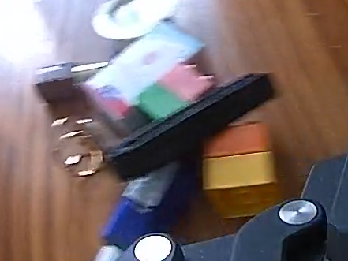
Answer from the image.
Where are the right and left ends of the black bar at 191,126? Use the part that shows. 271,77 and 111,174
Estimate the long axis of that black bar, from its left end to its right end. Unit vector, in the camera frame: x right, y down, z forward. x=0.84, y=-0.50, z=0.18
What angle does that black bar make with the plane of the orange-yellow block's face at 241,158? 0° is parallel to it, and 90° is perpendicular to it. 5 degrees.
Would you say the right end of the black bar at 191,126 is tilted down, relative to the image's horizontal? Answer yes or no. No.
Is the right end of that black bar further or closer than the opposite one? Further.
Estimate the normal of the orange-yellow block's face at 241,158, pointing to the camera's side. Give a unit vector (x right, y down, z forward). x=-0.30, y=-0.59, z=-0.75
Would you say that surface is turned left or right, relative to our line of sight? Left.
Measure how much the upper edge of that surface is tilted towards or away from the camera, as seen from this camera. 33 degrees away from the camera.
